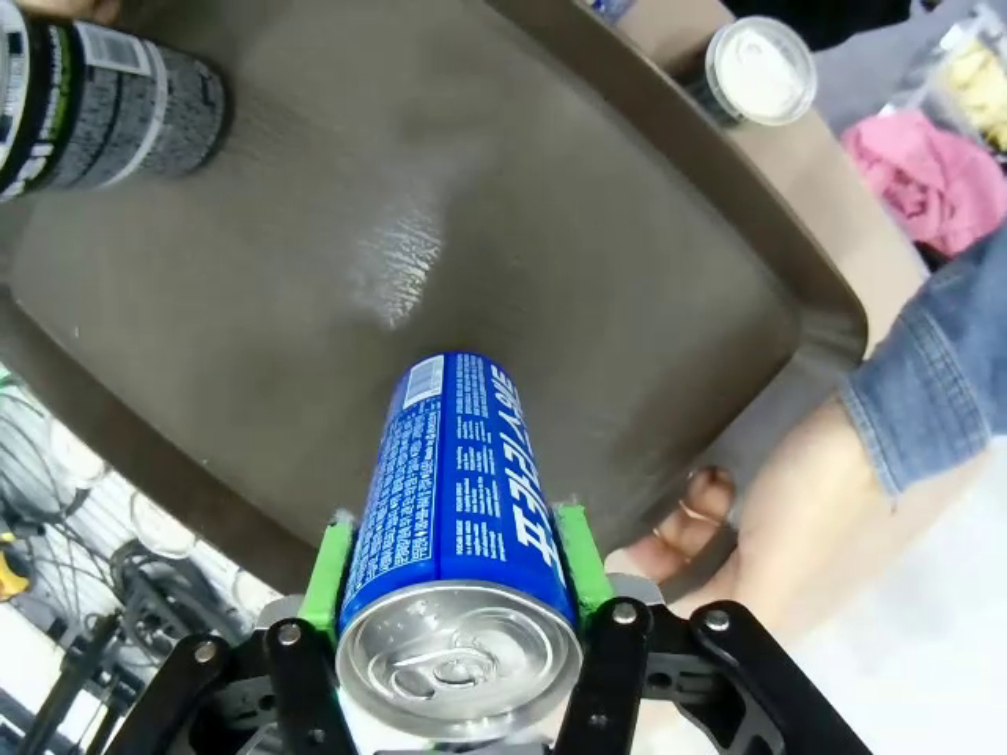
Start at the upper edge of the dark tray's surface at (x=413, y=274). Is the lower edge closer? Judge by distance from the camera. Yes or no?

no

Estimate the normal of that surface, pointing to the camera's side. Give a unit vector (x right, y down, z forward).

x=0.04, y=0.38, z=-0.92

